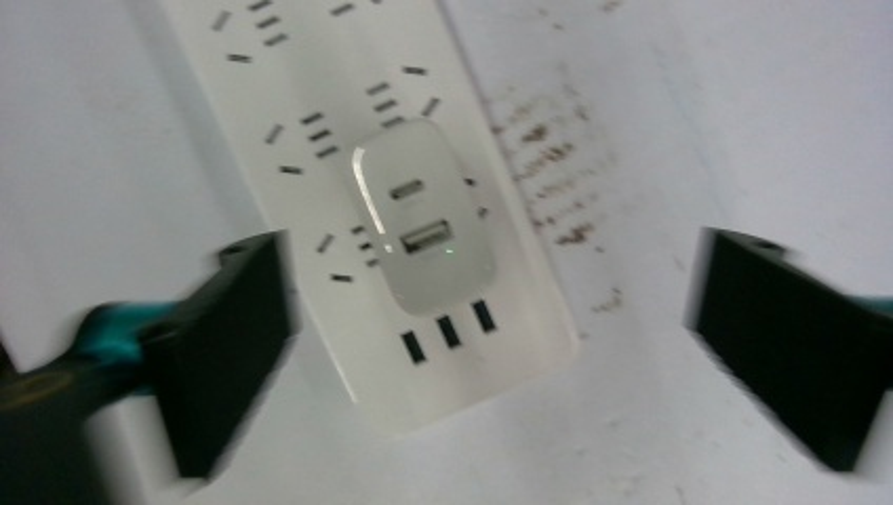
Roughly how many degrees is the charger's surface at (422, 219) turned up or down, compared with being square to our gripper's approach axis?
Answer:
Up by 12°.
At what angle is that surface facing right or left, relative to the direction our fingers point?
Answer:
Right by 1°.
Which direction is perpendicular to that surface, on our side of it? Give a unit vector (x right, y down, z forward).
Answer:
x=0.03, y=0.10, z=-0.99
